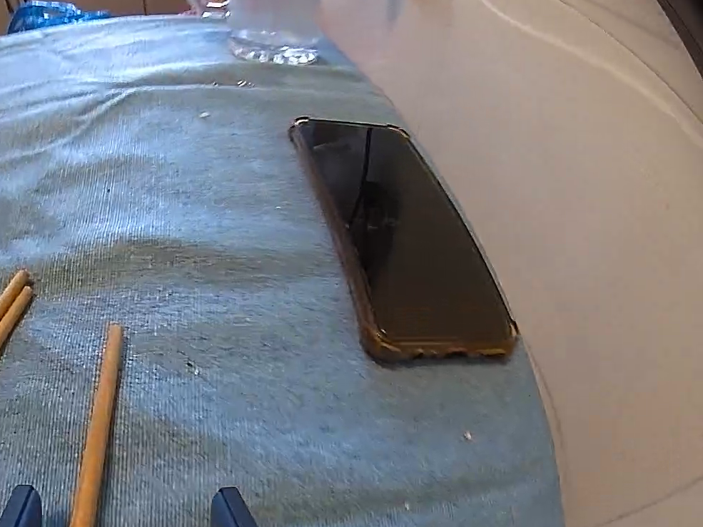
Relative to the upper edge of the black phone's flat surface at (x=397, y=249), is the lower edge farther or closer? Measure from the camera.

closer

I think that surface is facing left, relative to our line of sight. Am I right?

no

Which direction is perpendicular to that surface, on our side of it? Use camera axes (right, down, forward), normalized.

x=0.25, y=-0.66, z=-0.71

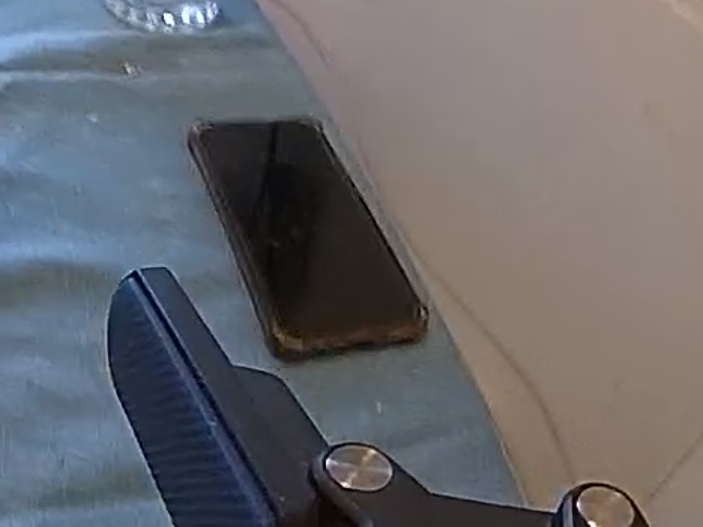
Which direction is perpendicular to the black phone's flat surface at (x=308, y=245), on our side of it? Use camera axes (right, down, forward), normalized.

x=0.27, y=-0.72, z=-0.65

